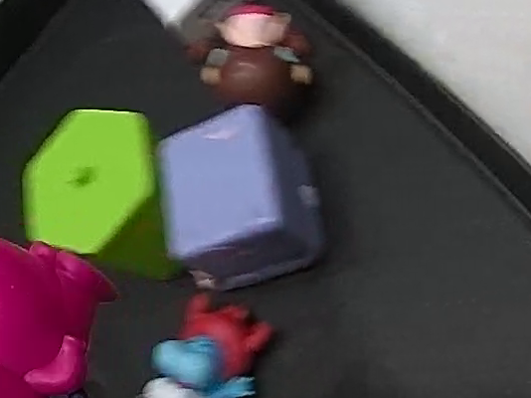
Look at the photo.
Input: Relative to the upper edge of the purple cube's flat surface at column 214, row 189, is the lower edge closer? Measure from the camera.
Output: Yes
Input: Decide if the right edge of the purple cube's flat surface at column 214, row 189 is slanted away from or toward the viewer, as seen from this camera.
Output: Toward
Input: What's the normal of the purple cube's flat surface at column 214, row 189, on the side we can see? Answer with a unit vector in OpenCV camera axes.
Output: (-0.44, -0.29, -0.85)
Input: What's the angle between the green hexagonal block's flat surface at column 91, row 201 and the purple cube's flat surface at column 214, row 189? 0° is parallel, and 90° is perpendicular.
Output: 2°
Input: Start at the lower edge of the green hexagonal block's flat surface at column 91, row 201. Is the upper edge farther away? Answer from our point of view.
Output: Yes
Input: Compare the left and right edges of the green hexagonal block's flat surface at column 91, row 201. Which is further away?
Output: Left
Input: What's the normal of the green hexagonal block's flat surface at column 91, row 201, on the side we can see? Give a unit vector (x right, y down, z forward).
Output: (-0.42, -0.32, -0.85)
